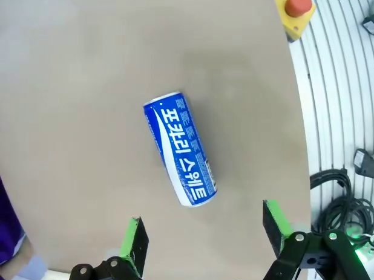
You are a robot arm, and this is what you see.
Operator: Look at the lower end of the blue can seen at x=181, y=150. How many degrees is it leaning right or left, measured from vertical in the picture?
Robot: 19 degrees right
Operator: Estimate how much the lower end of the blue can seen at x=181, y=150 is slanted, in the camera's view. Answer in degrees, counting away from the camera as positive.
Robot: 11
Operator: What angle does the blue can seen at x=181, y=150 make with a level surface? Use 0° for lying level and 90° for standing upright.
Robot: 0 degrees
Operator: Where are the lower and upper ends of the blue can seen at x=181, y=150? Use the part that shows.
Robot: x=200, y=204 and x=162, y=96
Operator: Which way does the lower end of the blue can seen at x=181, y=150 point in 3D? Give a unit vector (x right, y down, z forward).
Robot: [0.32, 0.94, 0.15]
